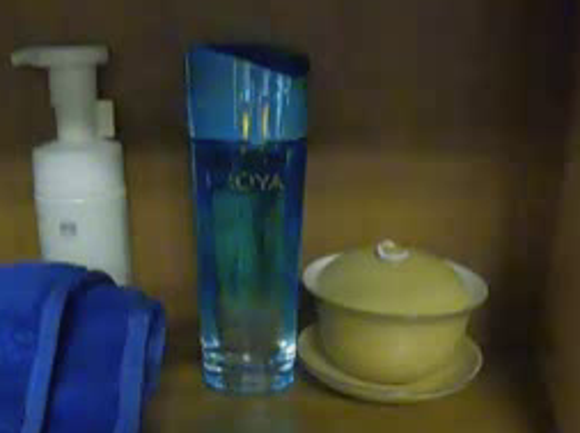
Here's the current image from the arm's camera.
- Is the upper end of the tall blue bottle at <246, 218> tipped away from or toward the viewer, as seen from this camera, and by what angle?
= toward by 19°
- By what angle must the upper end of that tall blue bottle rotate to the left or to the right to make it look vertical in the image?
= turn it right by 1°
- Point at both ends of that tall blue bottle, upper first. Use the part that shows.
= <243, 44> and <249, 392>
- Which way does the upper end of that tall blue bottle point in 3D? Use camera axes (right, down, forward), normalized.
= x=0.01, y=-0.95, z=-0.30
